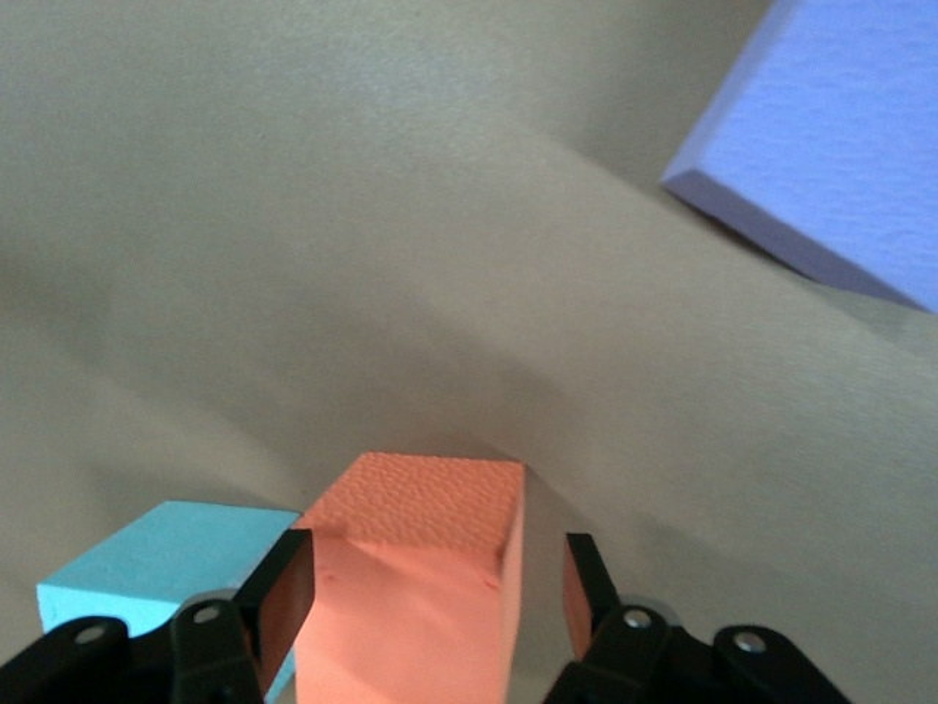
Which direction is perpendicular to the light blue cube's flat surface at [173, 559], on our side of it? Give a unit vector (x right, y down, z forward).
x=-0.01, y=-0.98, z=-0.21
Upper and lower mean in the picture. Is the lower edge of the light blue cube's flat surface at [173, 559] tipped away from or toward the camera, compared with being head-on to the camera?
toward the camera
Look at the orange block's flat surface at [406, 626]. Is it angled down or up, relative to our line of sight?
down
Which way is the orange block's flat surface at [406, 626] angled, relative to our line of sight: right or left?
left
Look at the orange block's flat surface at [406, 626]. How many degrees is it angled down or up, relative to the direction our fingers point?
6° down
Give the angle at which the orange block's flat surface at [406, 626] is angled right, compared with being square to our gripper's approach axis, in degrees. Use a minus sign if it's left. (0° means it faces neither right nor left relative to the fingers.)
-11
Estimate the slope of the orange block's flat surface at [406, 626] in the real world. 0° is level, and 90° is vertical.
1°
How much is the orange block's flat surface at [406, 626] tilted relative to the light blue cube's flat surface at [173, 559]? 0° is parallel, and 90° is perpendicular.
88°
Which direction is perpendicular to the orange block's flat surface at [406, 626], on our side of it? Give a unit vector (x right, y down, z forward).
x=-0.20, y=0.18, z=-0.96
